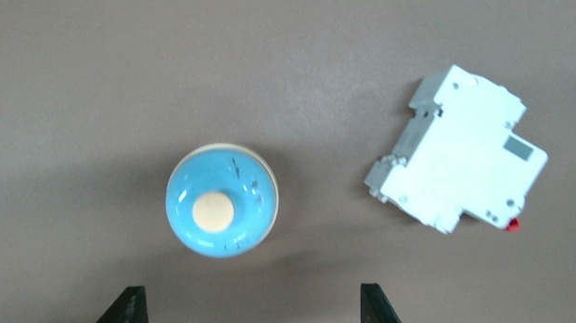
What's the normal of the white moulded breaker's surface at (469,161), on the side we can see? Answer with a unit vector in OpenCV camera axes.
(0.03, 0.07, -1.00)
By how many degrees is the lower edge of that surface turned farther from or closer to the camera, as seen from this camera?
5 degrees farther
